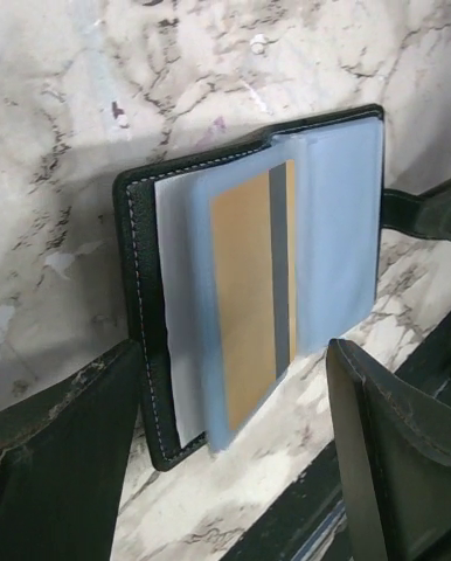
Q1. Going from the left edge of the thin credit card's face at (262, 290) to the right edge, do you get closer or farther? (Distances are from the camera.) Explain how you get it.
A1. Normal (right, down, forward): (0.79, 0.18, -0.59)
Result: farther

